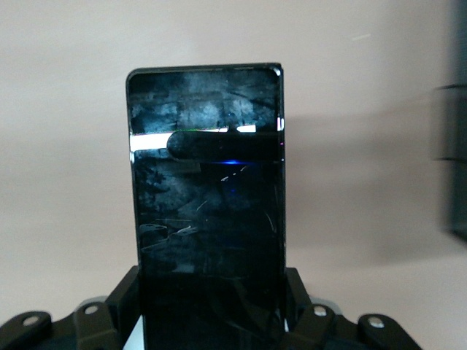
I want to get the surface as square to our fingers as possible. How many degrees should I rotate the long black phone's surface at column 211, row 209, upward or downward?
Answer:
turn it downward by 1 degree
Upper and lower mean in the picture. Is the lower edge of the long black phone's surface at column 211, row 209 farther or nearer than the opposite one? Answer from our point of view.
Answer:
farther
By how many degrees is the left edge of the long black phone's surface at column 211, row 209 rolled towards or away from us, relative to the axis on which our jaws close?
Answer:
away from us by 3 degrees
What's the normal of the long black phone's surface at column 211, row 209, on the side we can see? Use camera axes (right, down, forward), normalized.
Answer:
[-0.05, 0.09, -0.99]
